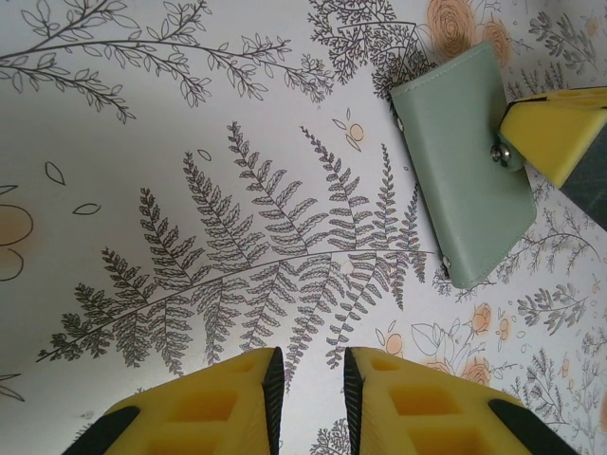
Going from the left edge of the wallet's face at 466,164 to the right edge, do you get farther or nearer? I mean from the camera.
Farther.
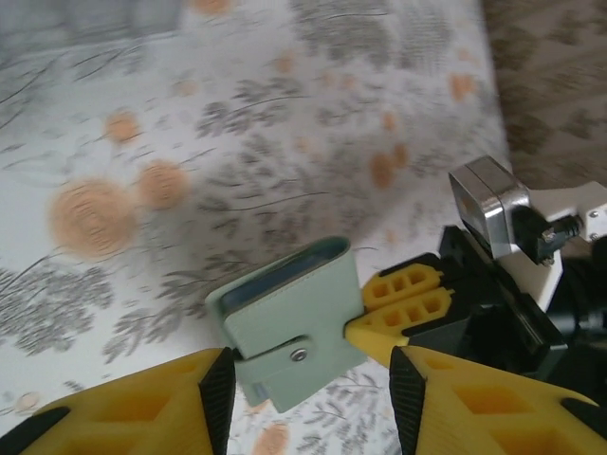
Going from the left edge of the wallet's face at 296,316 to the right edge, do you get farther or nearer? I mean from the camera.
Farther.
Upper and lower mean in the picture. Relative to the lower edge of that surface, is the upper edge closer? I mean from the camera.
Yep.
